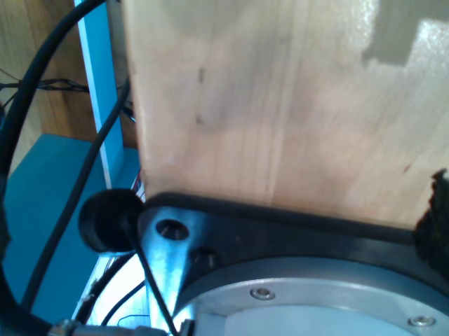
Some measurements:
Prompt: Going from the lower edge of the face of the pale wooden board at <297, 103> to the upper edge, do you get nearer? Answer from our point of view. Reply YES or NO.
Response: YES

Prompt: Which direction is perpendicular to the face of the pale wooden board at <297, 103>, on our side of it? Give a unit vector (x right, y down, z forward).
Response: x=-0.16, y=0.67, z=-0.73

